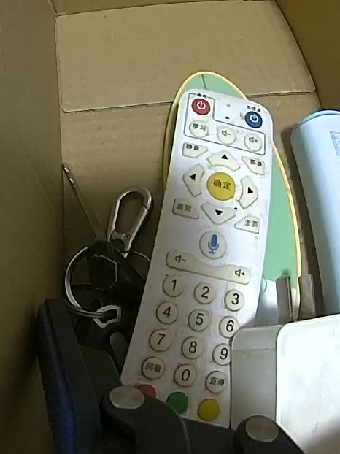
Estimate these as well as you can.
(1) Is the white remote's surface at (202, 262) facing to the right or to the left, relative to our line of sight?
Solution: right
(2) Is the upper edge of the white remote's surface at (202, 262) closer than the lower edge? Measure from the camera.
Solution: no
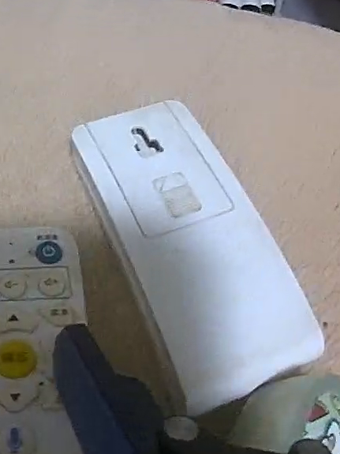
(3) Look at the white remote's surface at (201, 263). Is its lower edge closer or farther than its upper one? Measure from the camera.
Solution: closer
